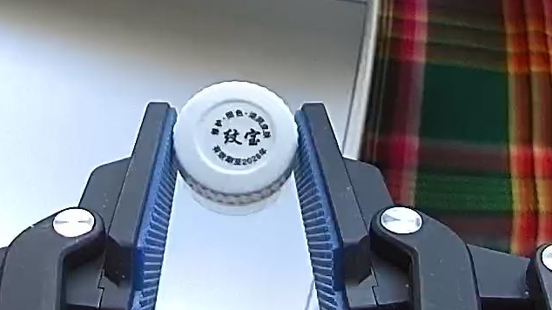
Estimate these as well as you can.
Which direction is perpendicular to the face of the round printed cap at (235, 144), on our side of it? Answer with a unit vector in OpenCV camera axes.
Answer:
[0.02, -0.39, -0.92]
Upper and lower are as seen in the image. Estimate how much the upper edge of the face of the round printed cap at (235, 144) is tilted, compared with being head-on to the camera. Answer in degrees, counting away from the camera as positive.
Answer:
24
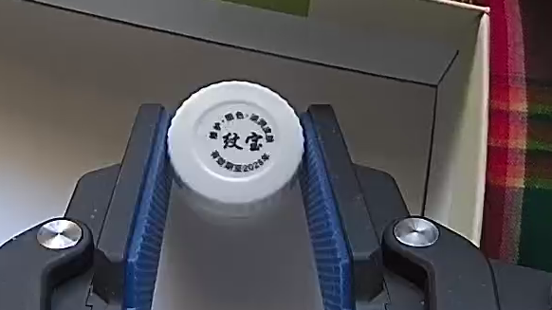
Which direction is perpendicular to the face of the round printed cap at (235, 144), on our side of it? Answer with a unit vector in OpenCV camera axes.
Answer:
[0.00, -0.29, -0.96]
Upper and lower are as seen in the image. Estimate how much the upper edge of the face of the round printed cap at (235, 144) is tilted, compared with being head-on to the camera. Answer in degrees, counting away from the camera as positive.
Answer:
18
